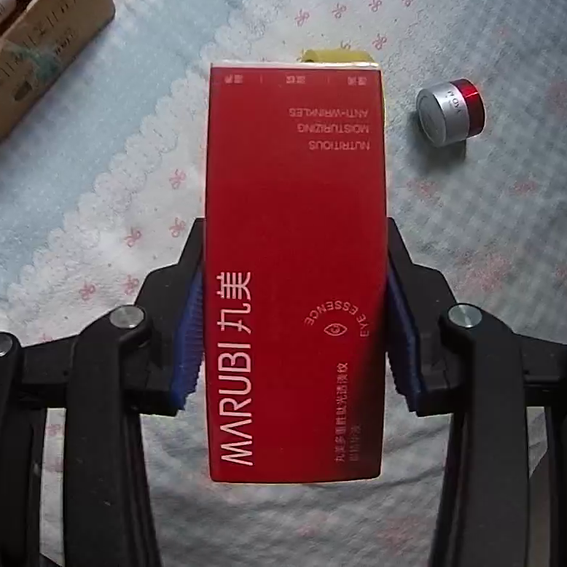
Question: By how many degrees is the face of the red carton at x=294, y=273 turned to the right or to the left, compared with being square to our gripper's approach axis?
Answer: To the right by 2°

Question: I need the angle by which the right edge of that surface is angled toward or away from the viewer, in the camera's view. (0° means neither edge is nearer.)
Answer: Away from the viewer by 3°

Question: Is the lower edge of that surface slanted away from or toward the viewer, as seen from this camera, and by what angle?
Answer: Away from the viewer by 6°

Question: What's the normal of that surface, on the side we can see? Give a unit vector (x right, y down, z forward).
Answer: [0.03, 0.13, -0.99]

